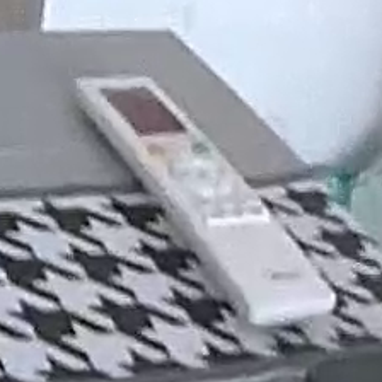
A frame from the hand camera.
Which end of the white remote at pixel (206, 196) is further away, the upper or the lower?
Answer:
Upper
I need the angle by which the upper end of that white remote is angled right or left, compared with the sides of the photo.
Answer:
39° left
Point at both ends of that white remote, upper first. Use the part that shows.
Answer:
(92, 67) and (311, 332)
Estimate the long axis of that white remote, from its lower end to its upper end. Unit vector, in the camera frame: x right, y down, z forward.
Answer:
x=-0.49, y=-0.54, z=0.68
